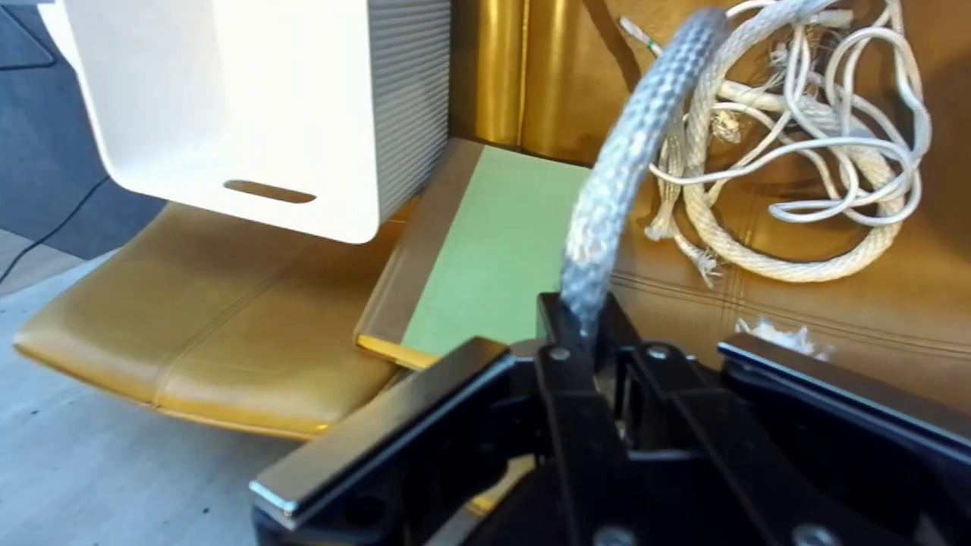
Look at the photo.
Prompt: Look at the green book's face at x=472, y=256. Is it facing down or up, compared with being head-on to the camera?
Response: Up

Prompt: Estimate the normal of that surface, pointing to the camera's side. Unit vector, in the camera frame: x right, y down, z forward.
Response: x=0.02, y=-0.57, z=-0.82

